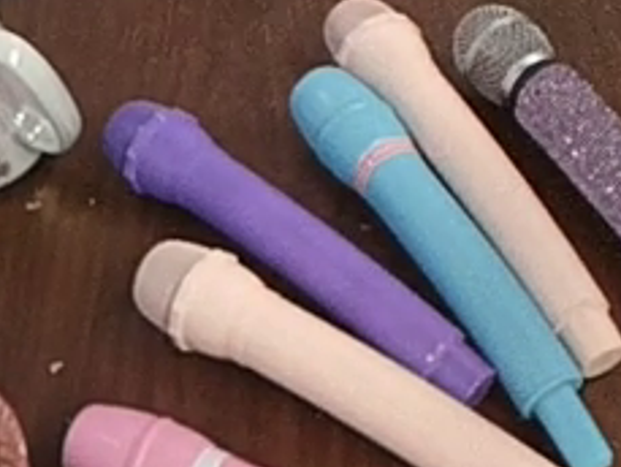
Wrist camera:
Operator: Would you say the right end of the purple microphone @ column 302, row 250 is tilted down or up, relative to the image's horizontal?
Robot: Down
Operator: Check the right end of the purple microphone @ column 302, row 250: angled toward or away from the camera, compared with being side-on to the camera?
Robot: Toward the camera
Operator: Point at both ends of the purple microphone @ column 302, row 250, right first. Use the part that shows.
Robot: column 483, row 395 and column 108, row 123
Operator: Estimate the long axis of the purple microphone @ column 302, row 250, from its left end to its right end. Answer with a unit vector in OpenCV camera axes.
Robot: [0.74, 0.51, -0.45]
